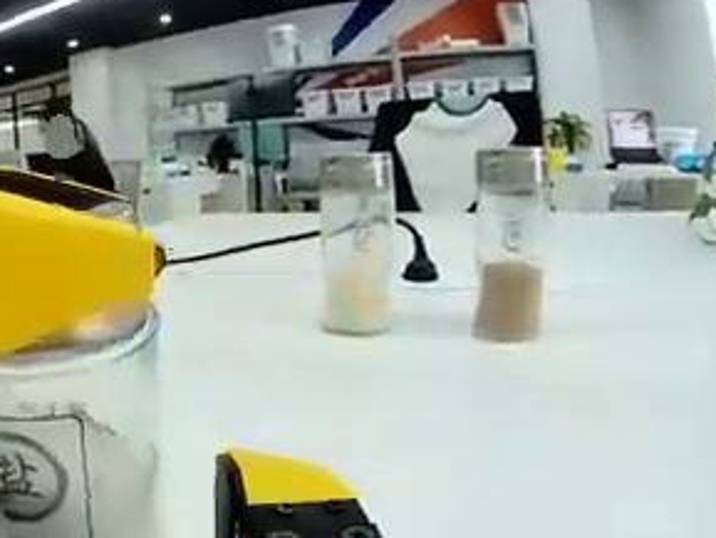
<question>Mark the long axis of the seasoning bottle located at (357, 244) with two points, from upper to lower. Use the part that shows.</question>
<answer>(356, 154) and (353, 333)</answer>
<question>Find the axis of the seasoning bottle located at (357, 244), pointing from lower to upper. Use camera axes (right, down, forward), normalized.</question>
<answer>(0.03, -0.98, -0.19)</answer>
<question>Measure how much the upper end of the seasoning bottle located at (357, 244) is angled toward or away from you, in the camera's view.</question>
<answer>Toward by 8°.</answer>
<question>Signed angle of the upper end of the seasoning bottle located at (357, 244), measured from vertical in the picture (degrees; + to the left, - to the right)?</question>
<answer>-1</answer>
